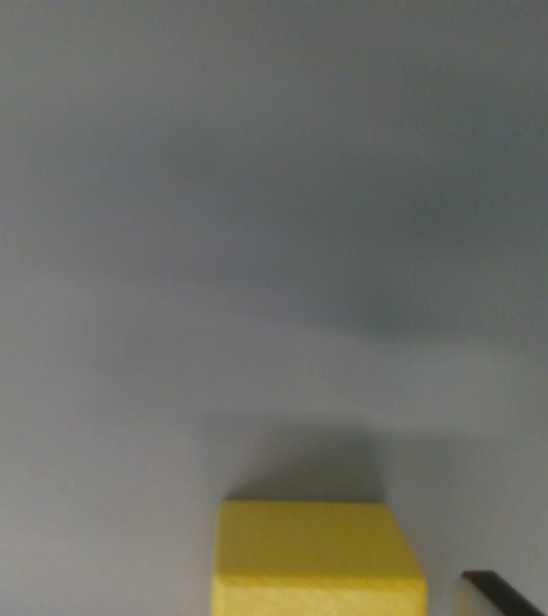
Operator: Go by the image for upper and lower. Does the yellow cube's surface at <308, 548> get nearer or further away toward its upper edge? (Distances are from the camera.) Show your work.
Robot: Normal (right, down, forward): [0.00, -0.99, -0.13]
Result: Further away
